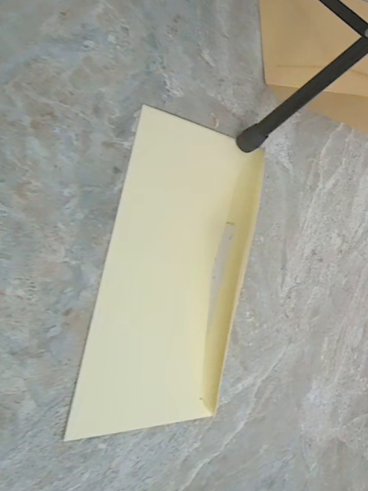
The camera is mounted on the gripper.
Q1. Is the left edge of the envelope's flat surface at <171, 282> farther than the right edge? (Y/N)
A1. N

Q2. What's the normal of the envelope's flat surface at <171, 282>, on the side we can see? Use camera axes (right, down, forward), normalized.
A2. [0.56, 0.05, -0.83]

